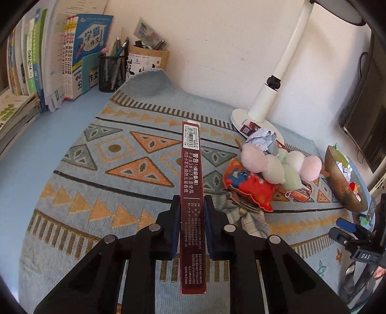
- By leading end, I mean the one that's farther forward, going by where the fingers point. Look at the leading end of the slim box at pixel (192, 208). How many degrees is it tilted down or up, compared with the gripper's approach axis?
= 41° up.
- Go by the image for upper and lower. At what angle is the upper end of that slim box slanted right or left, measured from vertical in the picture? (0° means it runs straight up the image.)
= 1° left.
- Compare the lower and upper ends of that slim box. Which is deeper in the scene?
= Upper.
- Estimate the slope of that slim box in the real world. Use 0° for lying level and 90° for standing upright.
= 10°.
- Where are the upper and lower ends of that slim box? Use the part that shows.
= (191, 119) and (193, 294)
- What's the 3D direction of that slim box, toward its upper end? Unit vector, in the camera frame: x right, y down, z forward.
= x=-0.02, y=-0.82, z=0.57
